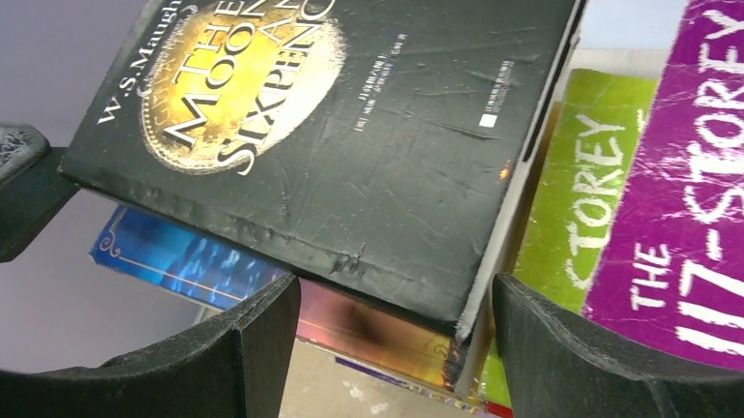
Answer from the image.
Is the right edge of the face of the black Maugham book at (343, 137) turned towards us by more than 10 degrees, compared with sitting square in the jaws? yep
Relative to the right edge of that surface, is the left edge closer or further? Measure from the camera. further
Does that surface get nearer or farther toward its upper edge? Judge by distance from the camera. farther
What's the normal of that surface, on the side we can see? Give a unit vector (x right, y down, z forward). [-0.39, -0.36, -0.85]
